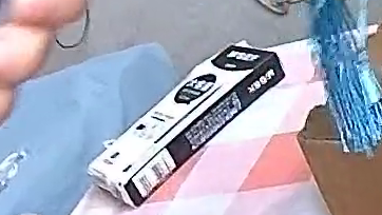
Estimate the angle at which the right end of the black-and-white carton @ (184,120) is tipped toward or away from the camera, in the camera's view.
Away by 23°.
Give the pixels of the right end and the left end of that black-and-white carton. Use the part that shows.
(271,45) and (103,199)
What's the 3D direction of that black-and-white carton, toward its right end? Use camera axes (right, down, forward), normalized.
(0.72, -0.58, 0.39)
